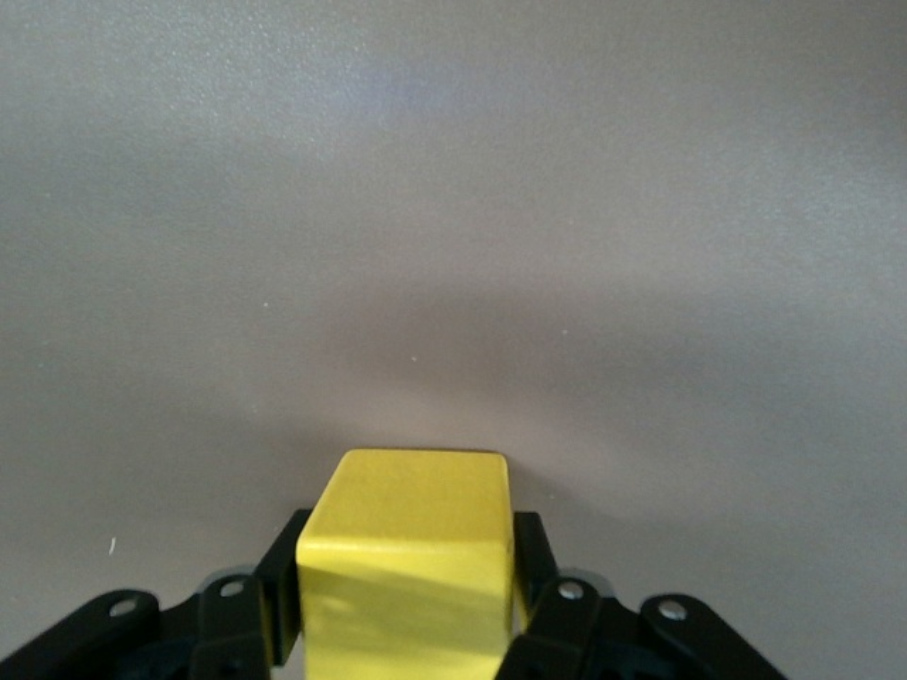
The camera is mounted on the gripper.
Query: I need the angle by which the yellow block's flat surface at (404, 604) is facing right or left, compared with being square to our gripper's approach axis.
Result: 2 degrees left
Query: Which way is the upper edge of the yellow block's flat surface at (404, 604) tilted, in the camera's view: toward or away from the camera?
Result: toward the camera
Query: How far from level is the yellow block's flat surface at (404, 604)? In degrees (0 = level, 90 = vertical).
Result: 5 degrees
